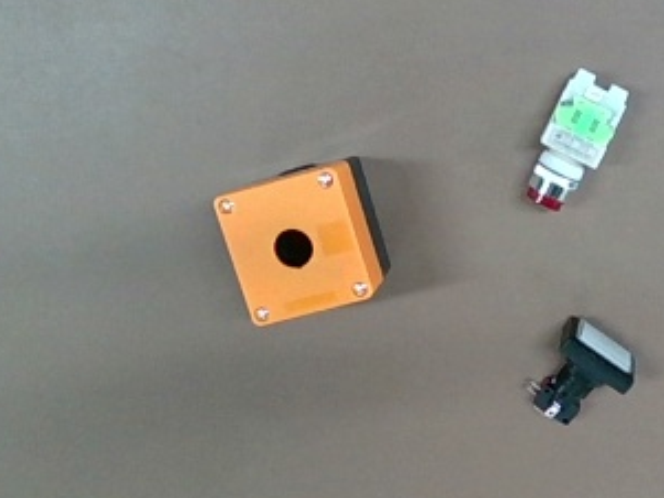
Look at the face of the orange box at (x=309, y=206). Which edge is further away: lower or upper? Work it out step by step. Normal (right, down, forward): x=-0.23, y=0.21, z=-0.95
Result: the lower edge
